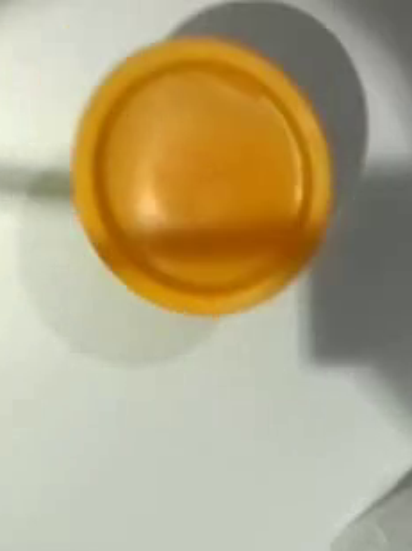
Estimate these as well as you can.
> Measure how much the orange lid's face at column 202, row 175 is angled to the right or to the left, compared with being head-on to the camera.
0 degrees
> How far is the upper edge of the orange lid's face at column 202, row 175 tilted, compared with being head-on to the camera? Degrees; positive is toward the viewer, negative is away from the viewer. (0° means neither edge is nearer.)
6
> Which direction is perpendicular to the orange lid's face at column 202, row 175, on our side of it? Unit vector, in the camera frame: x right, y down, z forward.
(0.00, 0.17, -0.99)
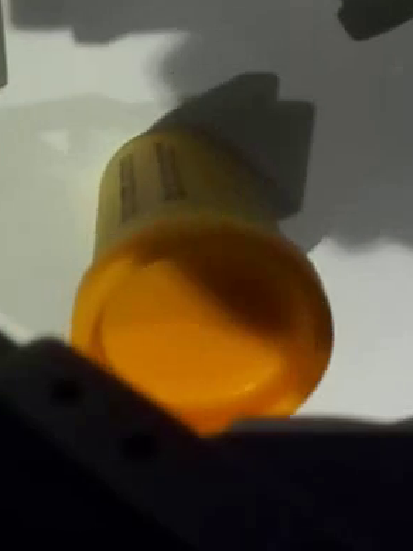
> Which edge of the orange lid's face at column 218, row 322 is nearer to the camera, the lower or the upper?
Upper
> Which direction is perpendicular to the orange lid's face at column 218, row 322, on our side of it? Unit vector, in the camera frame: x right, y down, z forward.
(0.12, 0.54, -0.84)
